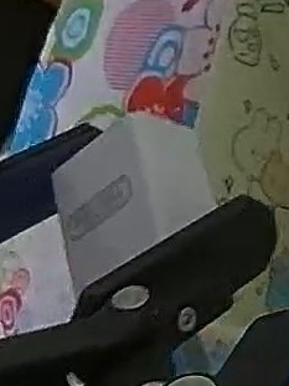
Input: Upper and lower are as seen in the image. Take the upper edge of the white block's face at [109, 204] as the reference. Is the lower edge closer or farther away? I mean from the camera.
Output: closer
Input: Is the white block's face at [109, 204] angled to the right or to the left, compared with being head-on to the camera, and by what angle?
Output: left by 48°
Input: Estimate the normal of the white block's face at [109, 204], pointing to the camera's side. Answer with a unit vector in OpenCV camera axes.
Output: x=-0.70, y=-0.13, z=-0.70
